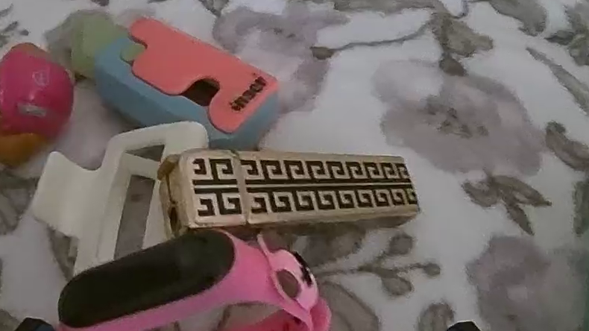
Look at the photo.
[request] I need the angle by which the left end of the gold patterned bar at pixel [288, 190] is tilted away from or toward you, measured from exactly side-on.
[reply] toward by 38°
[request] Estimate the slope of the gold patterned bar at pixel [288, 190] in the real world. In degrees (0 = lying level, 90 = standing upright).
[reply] 27°
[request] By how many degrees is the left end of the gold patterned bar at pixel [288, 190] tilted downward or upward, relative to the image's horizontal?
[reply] down by 1°
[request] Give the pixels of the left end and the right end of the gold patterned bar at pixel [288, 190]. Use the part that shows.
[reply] [157, 193] and [419, 186]
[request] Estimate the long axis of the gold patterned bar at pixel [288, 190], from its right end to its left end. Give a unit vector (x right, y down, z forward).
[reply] [-0.81, -0.01, -0.58]
